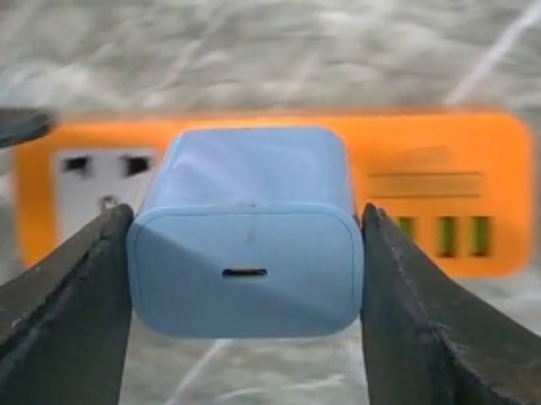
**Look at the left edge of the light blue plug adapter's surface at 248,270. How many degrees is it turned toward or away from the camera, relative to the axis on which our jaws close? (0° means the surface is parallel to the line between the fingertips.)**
2° away

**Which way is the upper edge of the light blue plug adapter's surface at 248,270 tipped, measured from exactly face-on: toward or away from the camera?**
toward

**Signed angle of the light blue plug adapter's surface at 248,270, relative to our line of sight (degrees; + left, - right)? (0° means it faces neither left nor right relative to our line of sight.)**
5

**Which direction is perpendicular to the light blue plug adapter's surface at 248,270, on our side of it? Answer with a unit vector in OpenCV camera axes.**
x=-0.05, y=0.40, z=-0.92

